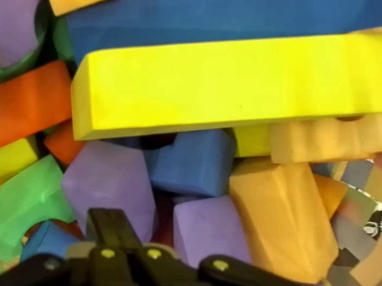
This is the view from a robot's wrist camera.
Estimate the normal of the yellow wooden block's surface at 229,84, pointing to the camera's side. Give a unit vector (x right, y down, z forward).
[0.36, -0.13, -0.92]
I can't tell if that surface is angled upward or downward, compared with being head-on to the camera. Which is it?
upward
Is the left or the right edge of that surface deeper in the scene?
the right edge
